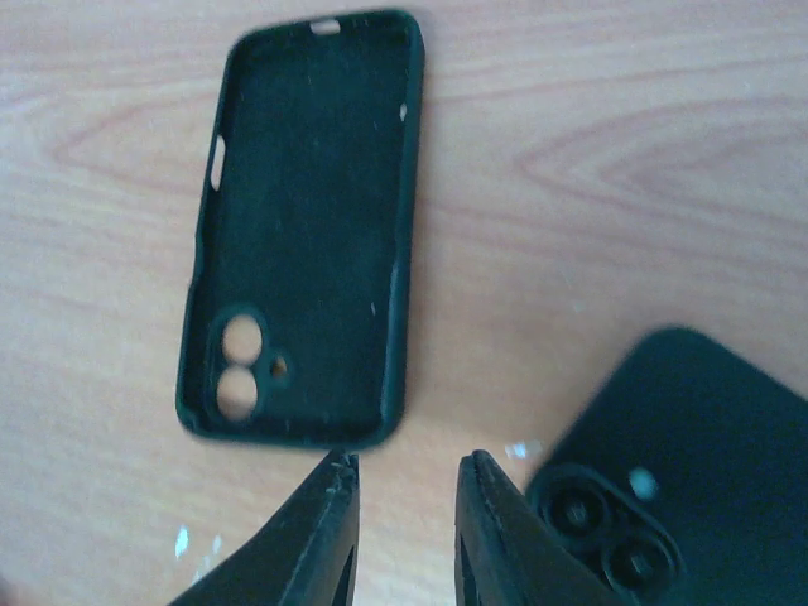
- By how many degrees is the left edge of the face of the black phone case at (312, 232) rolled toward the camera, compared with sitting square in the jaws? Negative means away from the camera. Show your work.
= Normal (right, down, forward): (-0.29, -0.19, -0.94)
Line between the fingertips: (1.00, -0.01, -0.02)
Result: -16
